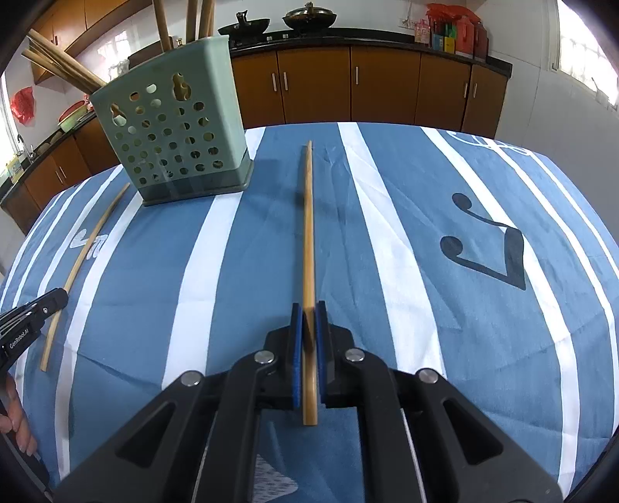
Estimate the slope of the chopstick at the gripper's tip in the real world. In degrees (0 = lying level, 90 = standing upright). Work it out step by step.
Ends: upper (308,140); lower (310,425)
Axis, lower to upper (right, down, forward): x=-0.01, y=-0.77, z=0.64
Up: x=-0.06, y=-0.63, z=-0.77
Result: 0°
